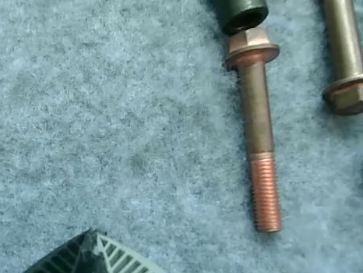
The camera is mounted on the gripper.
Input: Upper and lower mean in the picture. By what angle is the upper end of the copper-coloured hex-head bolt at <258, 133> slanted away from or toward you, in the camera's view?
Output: 7 degrees away.
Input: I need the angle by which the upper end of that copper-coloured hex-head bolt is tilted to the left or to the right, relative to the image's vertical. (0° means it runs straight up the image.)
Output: 6 degrees left.
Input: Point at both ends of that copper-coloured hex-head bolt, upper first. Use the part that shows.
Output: <247, 30> and <269, 231>
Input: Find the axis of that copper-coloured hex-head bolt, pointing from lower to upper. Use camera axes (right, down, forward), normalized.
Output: (-0.12, -0.98, 0.14)
